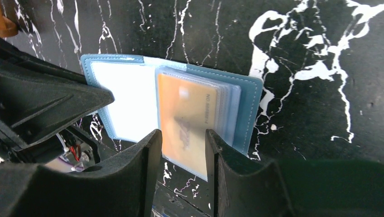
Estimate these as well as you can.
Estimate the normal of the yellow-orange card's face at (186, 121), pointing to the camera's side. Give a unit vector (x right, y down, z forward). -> x=-0.51, y=0.41, z=-0.76
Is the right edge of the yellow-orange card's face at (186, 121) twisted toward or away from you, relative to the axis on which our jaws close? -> toward
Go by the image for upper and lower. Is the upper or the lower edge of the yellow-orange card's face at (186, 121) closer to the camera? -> upper
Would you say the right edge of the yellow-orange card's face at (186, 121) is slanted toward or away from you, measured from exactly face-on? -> toward
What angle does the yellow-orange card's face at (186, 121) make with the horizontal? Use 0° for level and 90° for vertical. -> 1°
